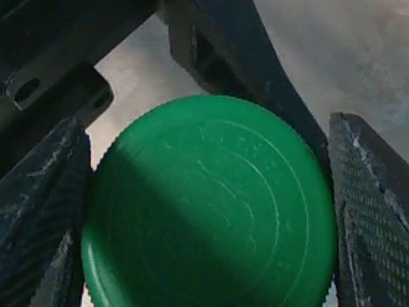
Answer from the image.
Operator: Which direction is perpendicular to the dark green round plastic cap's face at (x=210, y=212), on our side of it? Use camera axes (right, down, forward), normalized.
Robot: x=0.03, y=-0.18, z=-0.98
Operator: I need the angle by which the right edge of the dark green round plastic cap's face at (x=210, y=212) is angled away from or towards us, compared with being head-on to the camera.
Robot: 2 degrees away from us
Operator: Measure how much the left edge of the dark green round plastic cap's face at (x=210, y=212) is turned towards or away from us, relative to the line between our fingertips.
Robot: 3 degrees towards us
